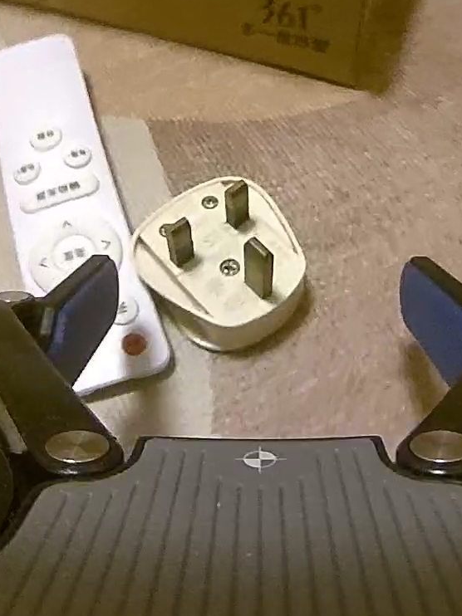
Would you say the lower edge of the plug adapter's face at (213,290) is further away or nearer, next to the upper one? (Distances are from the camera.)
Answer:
Nearer
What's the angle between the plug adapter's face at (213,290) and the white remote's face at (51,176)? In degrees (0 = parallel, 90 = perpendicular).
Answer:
7°
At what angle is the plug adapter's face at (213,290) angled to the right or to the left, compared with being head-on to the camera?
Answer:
5° to the left
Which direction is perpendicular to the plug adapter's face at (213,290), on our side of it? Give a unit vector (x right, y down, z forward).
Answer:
x=-0.05, y=-0.46, z=-0.89
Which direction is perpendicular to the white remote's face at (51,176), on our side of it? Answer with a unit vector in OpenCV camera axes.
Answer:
x=-0.01, y=-0.34, z=-0.94
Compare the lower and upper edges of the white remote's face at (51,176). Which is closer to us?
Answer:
The lower edge
